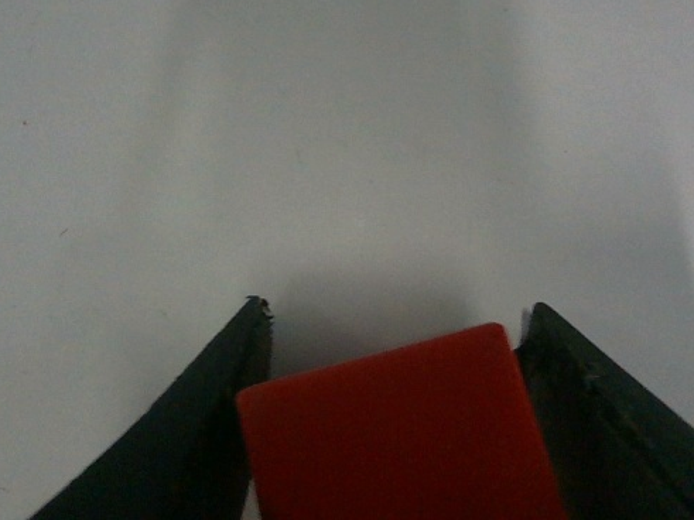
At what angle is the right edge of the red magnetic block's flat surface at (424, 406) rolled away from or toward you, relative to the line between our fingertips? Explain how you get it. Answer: Normal (right, down, forward): x=-0.06, y=-0.41, z=-0.91
Line between the fingertips: x=1.00, y=0.02, z=0.00
Result: 4 degrees toward.
